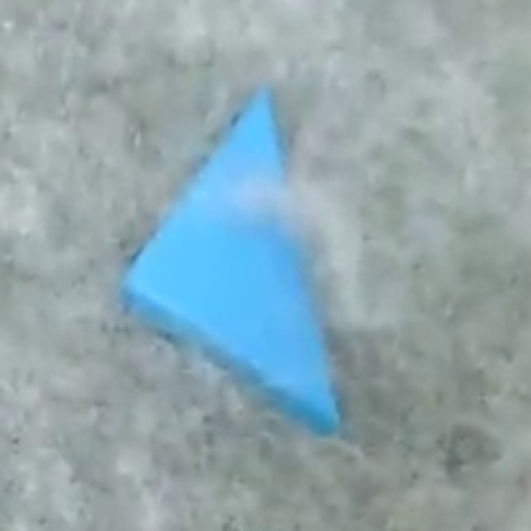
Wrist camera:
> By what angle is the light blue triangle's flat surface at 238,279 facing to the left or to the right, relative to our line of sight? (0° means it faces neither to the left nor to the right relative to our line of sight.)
21 degrees to the right.
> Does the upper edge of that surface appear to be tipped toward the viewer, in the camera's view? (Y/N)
N
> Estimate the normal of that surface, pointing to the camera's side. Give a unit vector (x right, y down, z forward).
(0.34, -0.43, -0.84)
